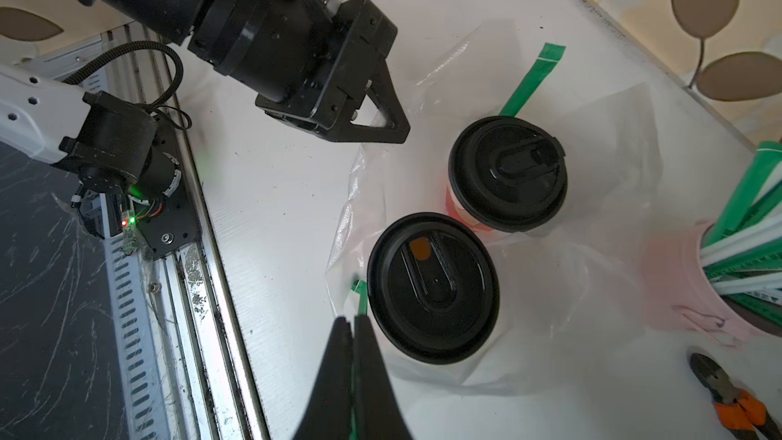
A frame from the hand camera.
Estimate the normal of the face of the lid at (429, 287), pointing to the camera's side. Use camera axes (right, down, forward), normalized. x=0.17, y=-0.25, z=-0.95
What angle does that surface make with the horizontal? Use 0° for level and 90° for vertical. 5°
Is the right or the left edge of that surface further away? right
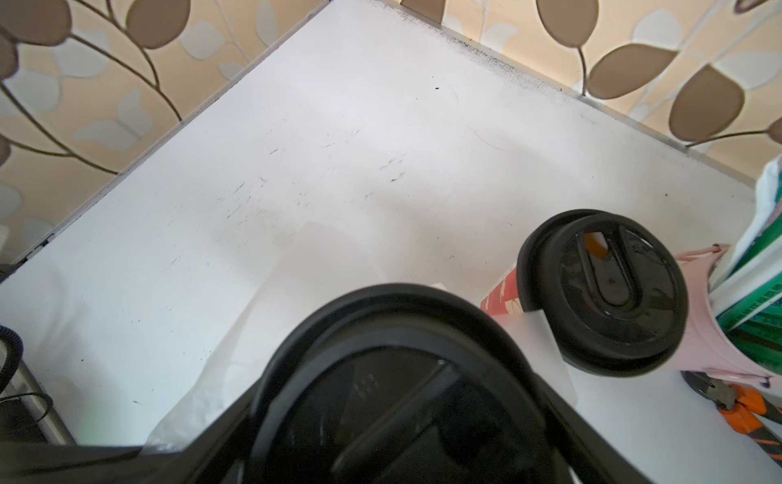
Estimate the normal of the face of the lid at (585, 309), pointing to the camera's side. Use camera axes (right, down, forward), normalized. x=-0.06, y=-0.31, z=-0.95
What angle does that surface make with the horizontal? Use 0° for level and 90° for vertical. 3°
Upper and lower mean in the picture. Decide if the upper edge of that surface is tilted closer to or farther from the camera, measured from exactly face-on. farther
